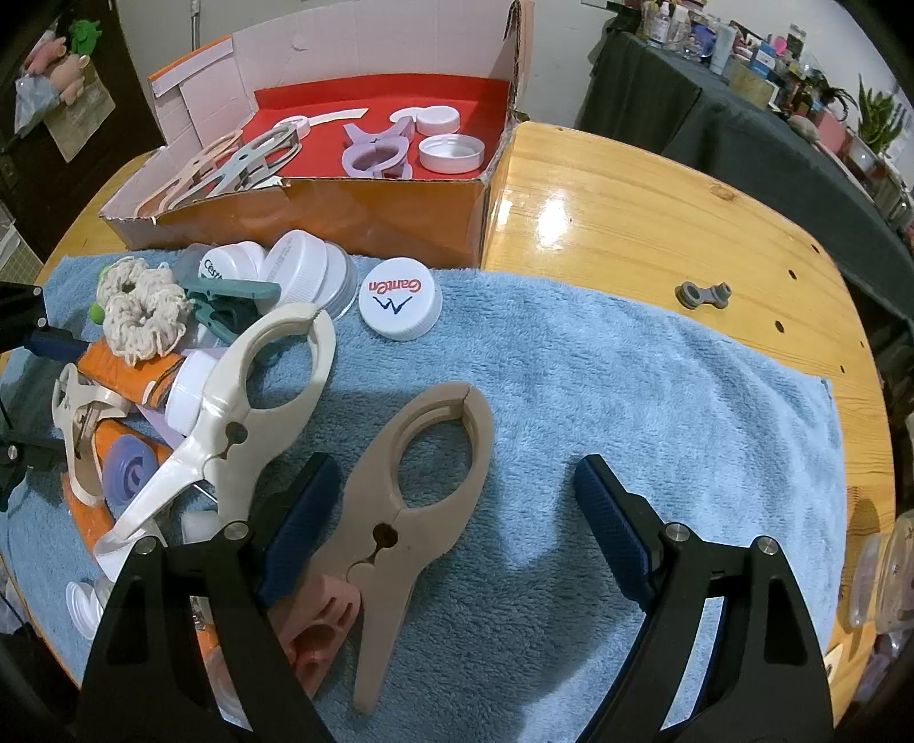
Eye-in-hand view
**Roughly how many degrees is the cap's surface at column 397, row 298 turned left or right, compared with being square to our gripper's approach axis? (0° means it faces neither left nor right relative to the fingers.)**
9 degrees left

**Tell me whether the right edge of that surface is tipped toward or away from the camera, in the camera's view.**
toward

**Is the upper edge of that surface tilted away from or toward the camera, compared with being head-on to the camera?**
away

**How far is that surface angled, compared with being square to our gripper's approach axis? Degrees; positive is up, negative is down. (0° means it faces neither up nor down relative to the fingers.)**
24

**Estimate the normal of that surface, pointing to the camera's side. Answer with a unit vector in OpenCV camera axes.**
(-0.13, -0.14, -0.98)

